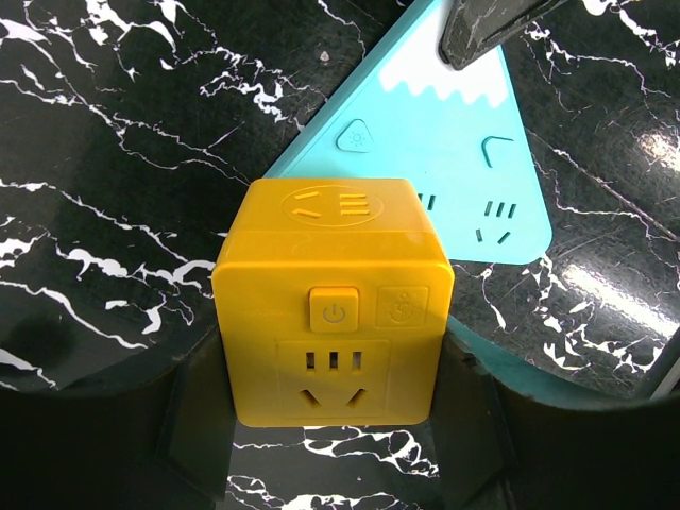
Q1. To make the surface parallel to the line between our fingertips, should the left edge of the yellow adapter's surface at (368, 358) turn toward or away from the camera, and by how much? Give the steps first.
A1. Normal (right, down, forward): x=0.03, y=0.48, z=-0.88
Line between the fingertips: x=1.00, y=0.01, z=0.00
Result: Turn it away from the camera by 2°

